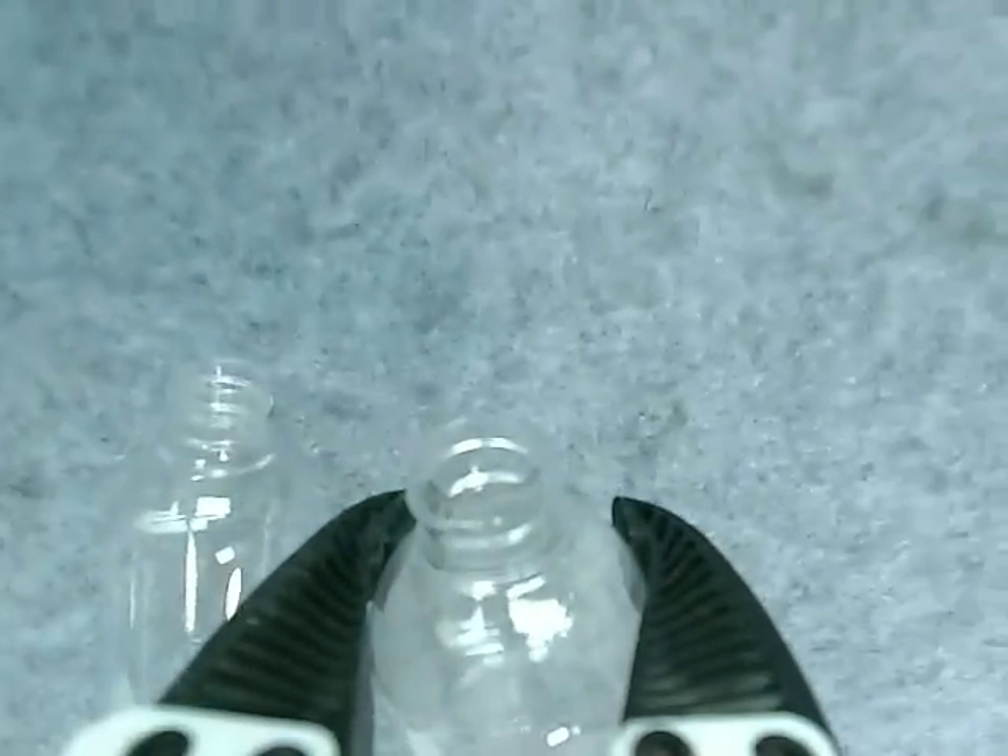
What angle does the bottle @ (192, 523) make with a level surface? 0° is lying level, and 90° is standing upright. 0 deg
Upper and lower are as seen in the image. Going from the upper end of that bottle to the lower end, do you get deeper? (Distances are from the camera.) yes
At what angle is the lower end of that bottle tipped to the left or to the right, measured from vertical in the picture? left by 15 deg
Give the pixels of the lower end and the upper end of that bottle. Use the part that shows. (144, 708) and (235, 360)
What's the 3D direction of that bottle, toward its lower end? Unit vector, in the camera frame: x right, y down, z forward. x=-0.36, y=0.86, z=0.36
